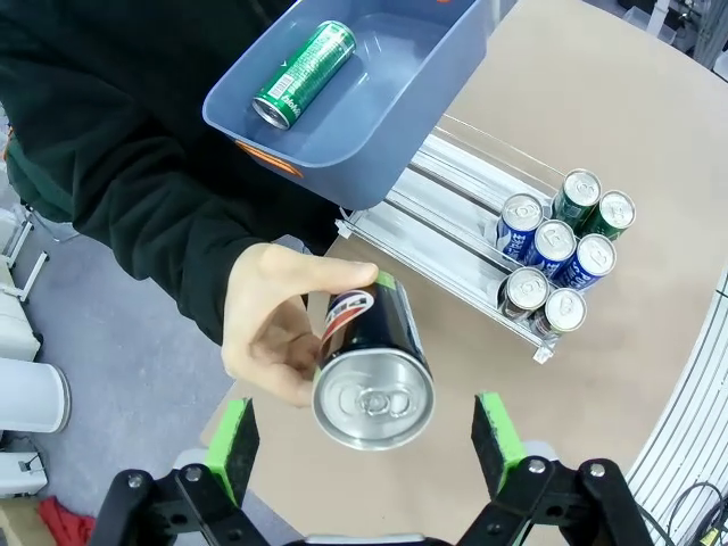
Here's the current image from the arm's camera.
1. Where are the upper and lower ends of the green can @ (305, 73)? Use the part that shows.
(346, 27) and (266, 120)
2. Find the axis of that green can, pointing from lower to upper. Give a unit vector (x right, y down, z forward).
x=0.54, y=-0.83, z=0.11
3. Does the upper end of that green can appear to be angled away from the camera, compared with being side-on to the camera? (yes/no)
yes
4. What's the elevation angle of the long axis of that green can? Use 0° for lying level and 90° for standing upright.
1 degree
